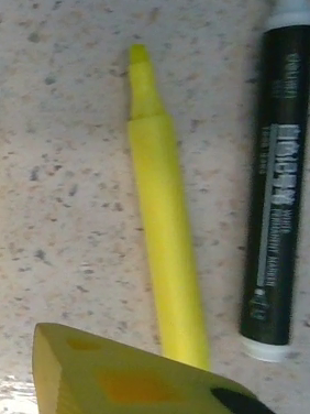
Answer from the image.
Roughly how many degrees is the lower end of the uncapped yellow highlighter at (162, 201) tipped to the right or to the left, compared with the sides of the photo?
9° right
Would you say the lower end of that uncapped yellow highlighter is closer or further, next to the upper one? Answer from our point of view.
Further
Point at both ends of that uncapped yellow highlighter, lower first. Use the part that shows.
(188, 368) and (137, 43)
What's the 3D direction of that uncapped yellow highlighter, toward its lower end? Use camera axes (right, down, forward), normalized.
(0.13, 0.98, 0.15)
